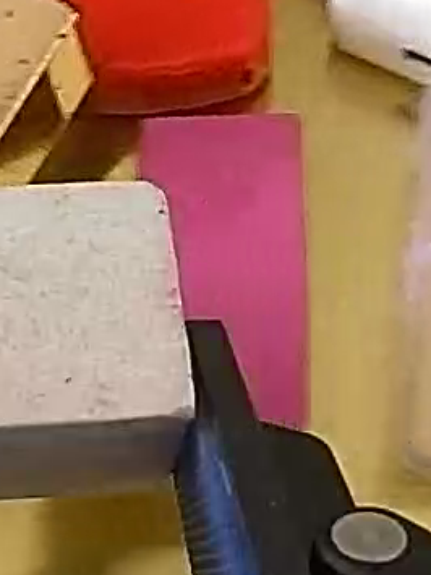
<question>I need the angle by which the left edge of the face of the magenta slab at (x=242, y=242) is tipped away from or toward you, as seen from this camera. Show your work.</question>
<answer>Normal (right, down, forward): [-0.08, -0.35, -0.93]
Result: 3 deg away</answer>
